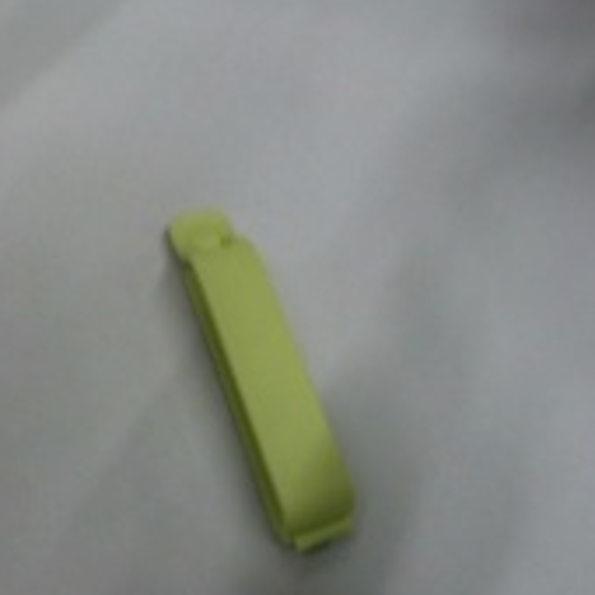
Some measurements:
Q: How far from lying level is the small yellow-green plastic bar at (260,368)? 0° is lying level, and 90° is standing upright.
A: 1°
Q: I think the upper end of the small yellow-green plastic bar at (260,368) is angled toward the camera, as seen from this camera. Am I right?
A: No
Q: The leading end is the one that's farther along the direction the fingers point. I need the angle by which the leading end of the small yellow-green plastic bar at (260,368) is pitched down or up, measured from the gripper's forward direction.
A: Up by 40°
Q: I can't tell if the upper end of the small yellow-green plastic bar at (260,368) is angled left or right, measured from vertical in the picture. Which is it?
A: Left
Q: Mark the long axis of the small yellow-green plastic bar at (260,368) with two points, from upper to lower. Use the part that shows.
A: (200,207) and (327,544)
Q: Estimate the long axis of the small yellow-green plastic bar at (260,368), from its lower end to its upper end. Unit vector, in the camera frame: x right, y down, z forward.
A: x=-0.36, y=-0.86, z=0.35
